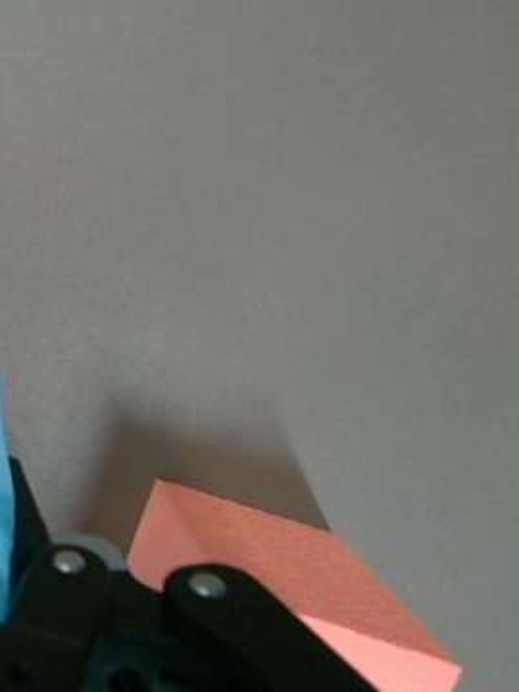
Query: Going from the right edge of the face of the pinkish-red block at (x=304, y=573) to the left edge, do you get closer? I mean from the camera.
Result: Yes
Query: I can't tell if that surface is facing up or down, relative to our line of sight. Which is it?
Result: Up
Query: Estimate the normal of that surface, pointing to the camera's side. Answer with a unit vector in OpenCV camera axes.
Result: [0.36, -0.92, -0.14]
